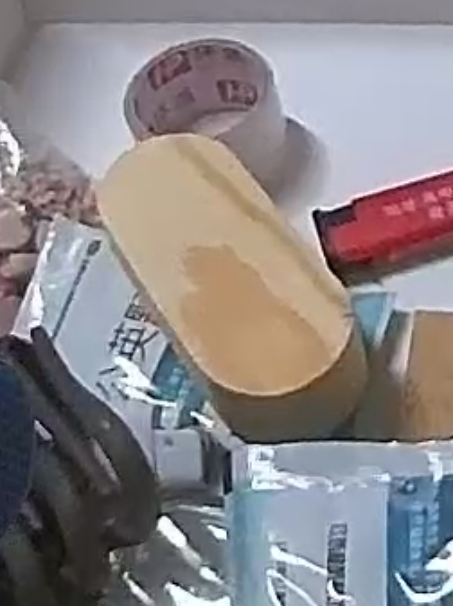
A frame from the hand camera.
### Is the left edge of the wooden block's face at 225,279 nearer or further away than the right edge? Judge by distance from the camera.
further away

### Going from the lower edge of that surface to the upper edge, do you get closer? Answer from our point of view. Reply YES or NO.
NO

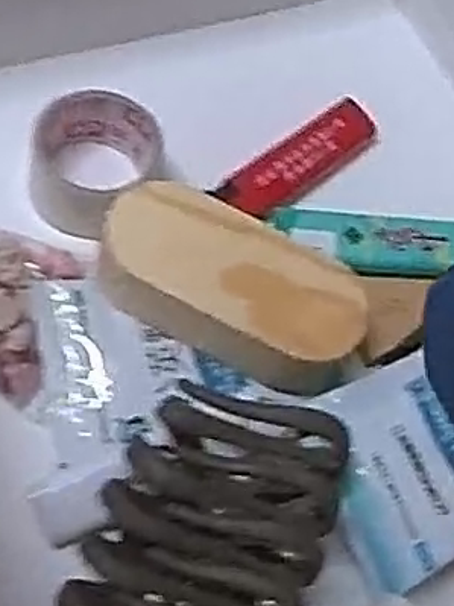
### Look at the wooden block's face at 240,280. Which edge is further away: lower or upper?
upper

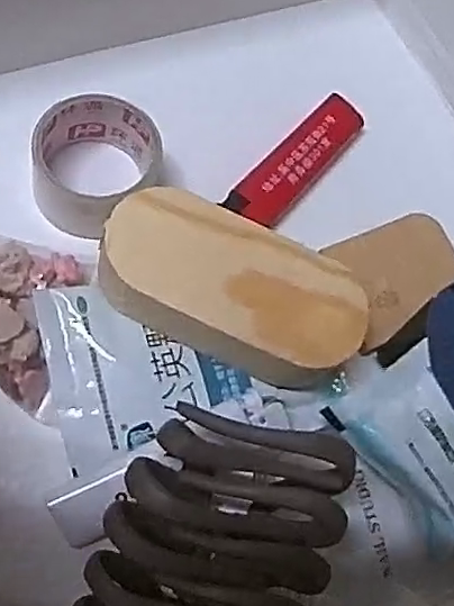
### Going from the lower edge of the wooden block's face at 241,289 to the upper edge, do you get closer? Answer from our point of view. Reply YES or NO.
NO

